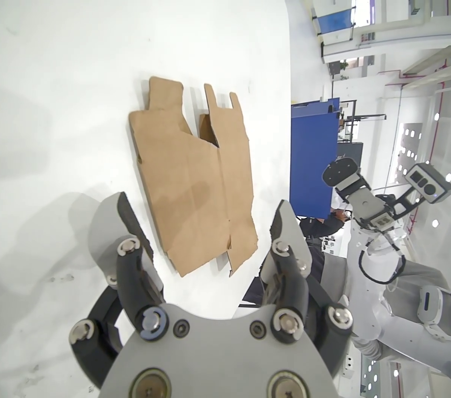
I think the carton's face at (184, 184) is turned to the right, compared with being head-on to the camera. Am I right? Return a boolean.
True
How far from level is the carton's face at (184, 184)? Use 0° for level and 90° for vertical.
9 degrees.
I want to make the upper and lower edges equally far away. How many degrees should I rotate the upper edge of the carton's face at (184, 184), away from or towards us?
Turn it 4 degrees away from us.
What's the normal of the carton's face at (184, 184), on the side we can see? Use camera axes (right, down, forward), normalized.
x=0.76, y=0.11, z=-0.64
